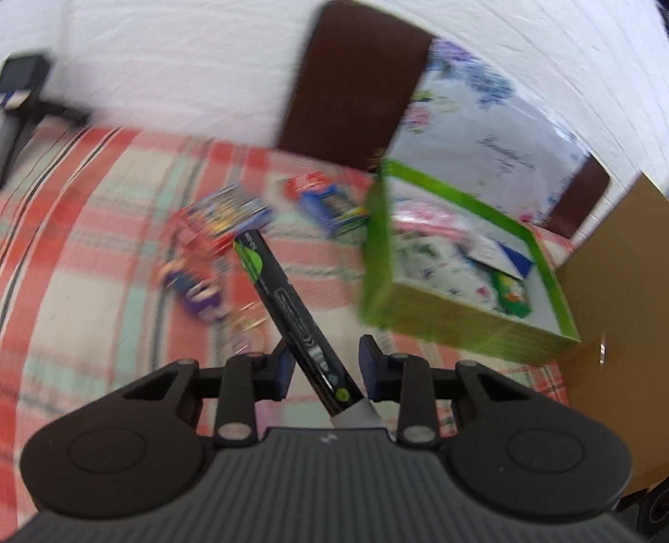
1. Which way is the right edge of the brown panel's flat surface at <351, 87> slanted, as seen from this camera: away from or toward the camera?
away
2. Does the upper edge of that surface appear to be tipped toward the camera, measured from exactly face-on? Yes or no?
yes
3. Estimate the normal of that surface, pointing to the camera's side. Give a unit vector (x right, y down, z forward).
(0.10, 0.73, -0.68)
